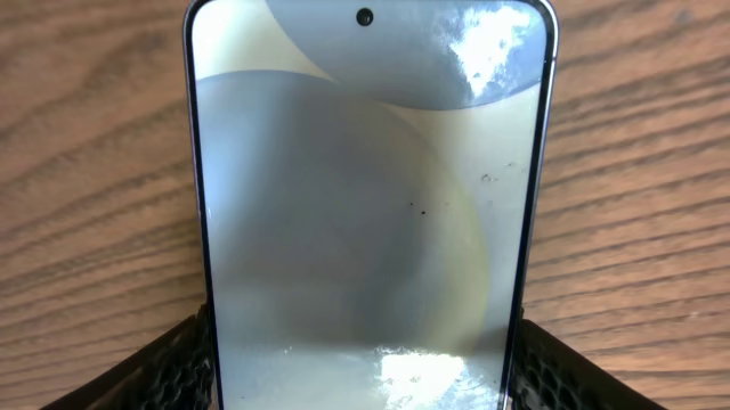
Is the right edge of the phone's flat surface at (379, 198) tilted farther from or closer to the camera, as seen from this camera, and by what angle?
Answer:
2 degrees closer
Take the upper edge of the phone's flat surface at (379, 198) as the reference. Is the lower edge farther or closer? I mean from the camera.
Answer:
Farther
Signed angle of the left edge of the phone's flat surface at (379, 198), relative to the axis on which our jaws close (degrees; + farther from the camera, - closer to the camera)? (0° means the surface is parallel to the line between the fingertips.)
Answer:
4
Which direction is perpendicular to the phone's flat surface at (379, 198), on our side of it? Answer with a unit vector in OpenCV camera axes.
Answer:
(-0.07, 0.24, -0.97)
